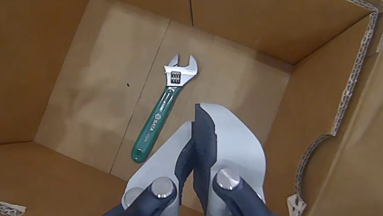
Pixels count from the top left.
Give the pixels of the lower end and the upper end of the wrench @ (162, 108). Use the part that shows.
(136, 163) and (188, 53)

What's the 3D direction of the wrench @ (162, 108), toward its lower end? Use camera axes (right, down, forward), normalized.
[-0.43, 0.90, -0.03]

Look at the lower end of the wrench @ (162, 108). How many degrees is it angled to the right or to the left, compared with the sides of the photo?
25° to the left

